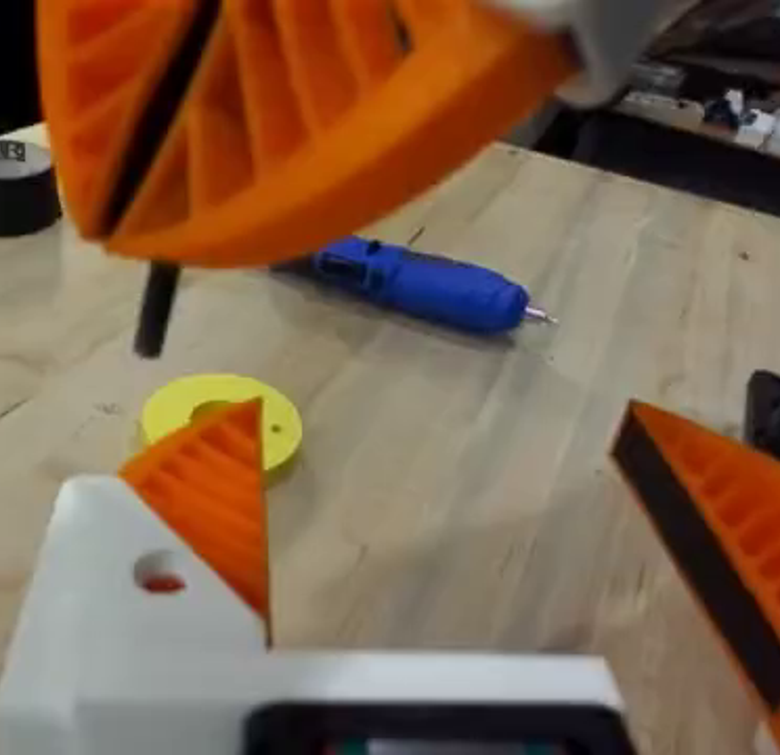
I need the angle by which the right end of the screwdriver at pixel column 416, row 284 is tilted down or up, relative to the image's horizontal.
14° down

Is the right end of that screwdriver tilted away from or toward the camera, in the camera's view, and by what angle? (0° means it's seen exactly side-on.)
8° toward

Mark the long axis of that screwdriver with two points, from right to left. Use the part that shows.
column 557, row 320 and column 284, row 250

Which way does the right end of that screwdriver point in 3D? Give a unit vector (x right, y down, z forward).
(0.95, 0.29, -0.14)

